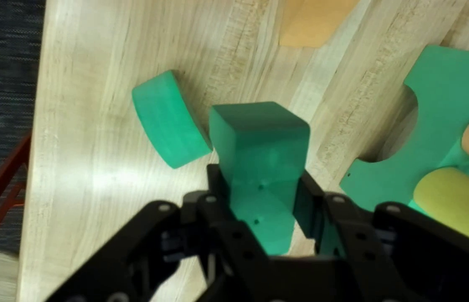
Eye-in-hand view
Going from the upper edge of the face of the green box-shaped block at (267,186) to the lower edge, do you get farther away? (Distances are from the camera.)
yep
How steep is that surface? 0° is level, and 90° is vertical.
4 degrees
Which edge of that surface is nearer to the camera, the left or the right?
left
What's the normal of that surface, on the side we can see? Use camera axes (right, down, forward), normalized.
x=0.25, y=0.39, z=-0.89
